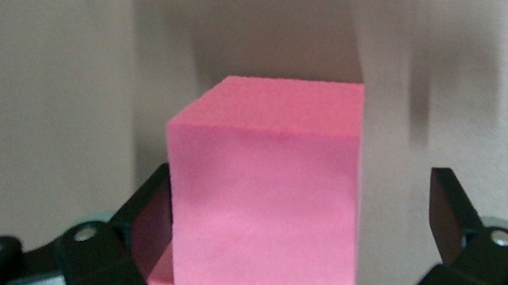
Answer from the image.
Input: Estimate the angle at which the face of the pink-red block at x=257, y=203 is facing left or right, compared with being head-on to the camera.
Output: left by 21°
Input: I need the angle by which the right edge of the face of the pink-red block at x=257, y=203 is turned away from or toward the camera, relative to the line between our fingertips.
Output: toward by 9°
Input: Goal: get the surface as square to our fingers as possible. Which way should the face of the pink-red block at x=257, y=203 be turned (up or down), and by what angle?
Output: turn it up by 4°
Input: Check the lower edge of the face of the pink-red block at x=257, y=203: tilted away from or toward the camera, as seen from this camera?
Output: away
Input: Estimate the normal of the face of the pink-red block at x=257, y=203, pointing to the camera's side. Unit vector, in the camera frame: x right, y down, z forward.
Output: x=-0.33, y=0.40, z=-0.86
